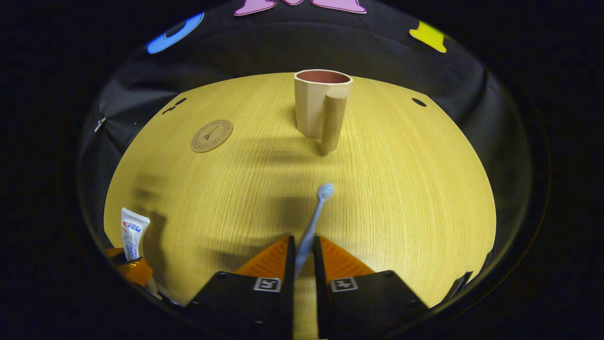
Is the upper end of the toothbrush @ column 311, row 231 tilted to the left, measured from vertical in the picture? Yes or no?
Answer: No.
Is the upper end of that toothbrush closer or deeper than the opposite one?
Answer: Deeper.
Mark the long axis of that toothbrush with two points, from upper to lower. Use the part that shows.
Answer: column 327, row 182 and column 292, row 279
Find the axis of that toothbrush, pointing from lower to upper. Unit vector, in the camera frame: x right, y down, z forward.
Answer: x=0.31, y=-0.75, z=0.59
